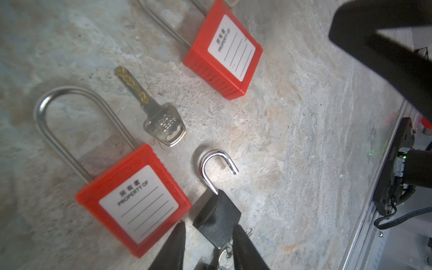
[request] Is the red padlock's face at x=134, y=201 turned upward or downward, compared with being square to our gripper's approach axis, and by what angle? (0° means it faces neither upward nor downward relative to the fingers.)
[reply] 22° up
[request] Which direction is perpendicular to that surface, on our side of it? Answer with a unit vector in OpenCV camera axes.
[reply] (0.49, 0.02, -0.87)
